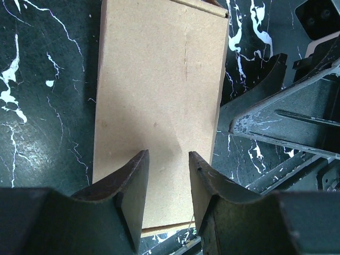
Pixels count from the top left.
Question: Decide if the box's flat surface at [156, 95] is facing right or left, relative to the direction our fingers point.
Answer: right

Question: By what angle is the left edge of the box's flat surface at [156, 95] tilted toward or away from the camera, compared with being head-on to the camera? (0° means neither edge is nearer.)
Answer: 18° toward

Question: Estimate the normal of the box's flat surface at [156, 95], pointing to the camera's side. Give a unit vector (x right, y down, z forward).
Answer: x=0.37, y=0.19, z=-0.91

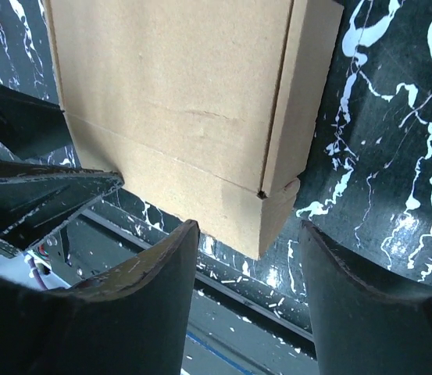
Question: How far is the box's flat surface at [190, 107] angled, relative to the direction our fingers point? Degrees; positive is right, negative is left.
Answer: -35

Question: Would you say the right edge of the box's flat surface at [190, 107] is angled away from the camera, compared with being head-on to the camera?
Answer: no

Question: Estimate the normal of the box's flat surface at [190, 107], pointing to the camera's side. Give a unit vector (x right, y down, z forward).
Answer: x=-0.61, y=0.29, z=-0.74

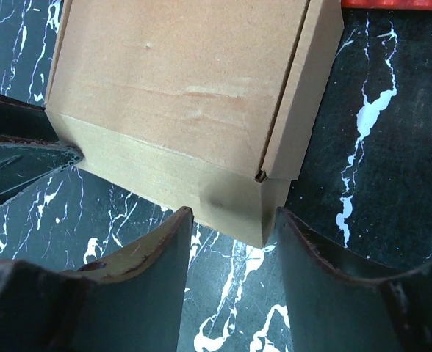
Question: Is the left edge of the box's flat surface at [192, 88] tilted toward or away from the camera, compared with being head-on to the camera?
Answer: away

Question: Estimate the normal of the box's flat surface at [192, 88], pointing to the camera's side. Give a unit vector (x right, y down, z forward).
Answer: x=-0.53, y=-0.06, z=-0.85

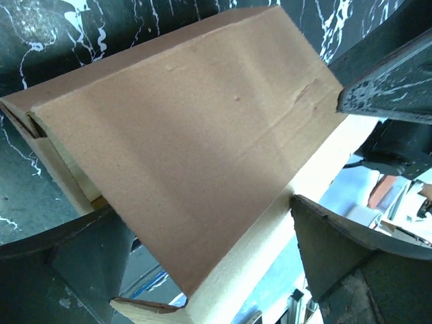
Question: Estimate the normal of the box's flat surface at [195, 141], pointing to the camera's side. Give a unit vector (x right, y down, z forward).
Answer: x=0.36, y=-0.35, z=-0.86

